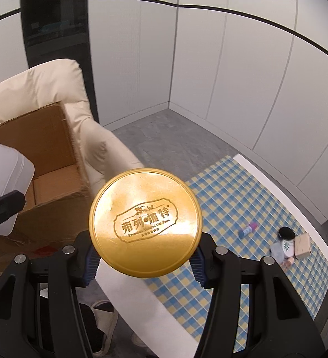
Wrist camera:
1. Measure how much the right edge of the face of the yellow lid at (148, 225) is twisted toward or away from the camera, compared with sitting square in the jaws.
Toward the camera by 2°.
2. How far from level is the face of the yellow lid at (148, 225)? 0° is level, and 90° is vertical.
17°.
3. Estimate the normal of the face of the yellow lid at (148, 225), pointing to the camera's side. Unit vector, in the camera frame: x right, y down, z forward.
x=0.08, y=-0.37, z=-0.93
